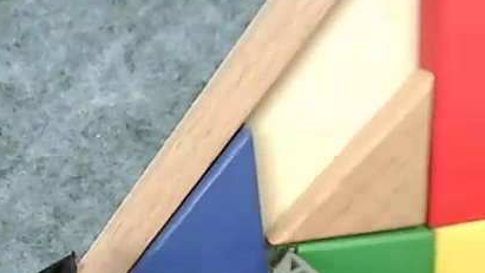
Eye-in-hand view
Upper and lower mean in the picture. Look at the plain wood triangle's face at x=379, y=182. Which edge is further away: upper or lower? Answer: lower
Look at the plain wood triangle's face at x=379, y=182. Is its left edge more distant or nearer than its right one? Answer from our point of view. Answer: nearer
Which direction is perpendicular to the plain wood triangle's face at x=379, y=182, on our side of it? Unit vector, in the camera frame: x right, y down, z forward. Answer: x=0.18, y=0.32, z=-0.93
